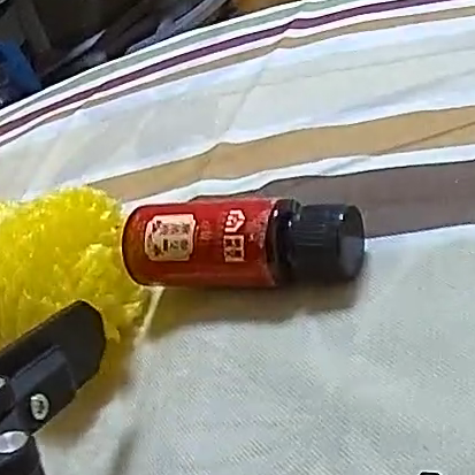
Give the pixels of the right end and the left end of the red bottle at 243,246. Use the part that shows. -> 366,248 and 122,244
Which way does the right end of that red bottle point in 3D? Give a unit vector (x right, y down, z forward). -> [0.91, 0.02, -0.41]
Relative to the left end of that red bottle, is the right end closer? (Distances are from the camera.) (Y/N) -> Y
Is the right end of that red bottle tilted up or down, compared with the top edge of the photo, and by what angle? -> down by 1 degree
